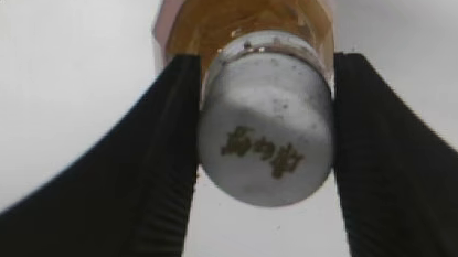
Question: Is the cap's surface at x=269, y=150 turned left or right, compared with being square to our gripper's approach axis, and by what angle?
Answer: 7 degrees left

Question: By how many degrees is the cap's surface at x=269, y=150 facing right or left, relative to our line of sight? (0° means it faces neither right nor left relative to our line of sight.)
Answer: 6 degrees left

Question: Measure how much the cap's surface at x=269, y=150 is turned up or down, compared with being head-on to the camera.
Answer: 33 degrees down

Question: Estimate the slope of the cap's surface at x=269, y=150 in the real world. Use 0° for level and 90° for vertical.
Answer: 15 degrees

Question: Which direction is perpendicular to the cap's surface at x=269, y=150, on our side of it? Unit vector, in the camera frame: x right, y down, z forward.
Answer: (-0.16, 0.51, -0.85)

